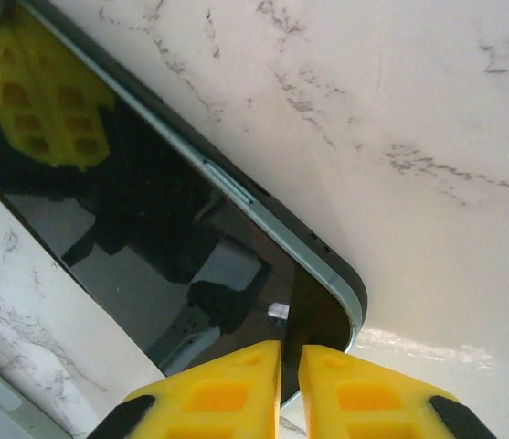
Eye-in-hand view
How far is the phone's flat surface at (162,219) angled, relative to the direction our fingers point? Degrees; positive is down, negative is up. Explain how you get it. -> Normal (right, down, forward): (-0.49, 0.29, -0.82)
Fingers: (0.11, -0.41, 0.91)
Result: -6
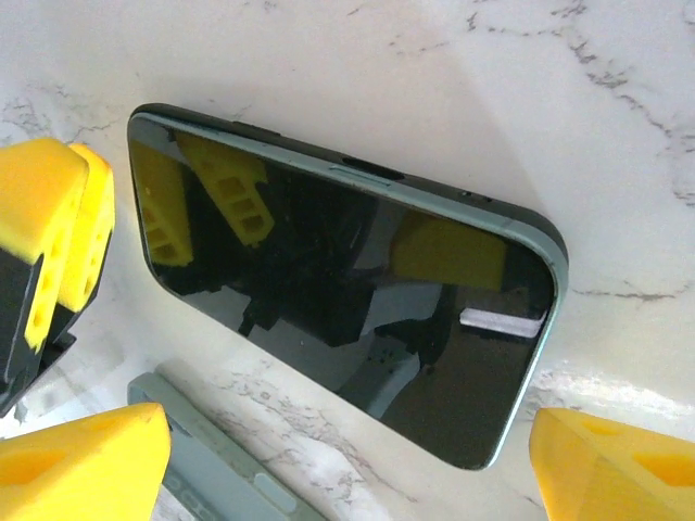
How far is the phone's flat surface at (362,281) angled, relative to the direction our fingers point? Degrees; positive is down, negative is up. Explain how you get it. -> Normal (right, down, forward): (-0.54, 0.35, -0.77)
Fingers: (0.01, -0.41, 0.91)
Result: 1
